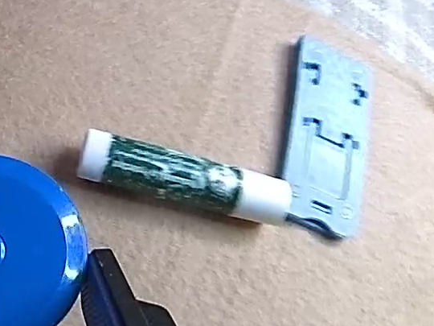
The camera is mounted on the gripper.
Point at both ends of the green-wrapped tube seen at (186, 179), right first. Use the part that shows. (289, 209) and (81, 149)
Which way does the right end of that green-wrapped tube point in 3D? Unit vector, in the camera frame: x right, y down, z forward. (0.91, 0.27, 0.32)
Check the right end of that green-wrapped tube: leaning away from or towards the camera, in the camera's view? Away from the camera
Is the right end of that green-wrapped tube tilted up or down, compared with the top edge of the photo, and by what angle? Down by 16°
